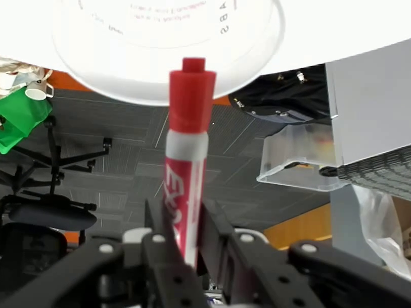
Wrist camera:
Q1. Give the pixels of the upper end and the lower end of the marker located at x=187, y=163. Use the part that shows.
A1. x=194, y=57 and x=180, y=266

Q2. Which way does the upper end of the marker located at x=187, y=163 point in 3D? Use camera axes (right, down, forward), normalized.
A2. x=0.07, y=-0.95, z=-0.30

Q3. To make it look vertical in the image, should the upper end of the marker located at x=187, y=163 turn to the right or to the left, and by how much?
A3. Turn it to the left by 4°

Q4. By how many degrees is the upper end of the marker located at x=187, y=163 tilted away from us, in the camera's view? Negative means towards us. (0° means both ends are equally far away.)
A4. -21

